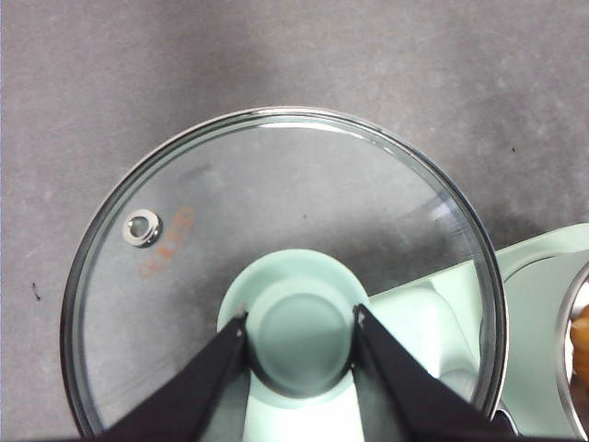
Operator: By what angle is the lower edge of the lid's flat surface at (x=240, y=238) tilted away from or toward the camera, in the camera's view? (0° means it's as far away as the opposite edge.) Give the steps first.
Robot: Normal (right, down, forward): [0.12, -0.19, -0.97]
Result: Toward the camera by 9 deg.
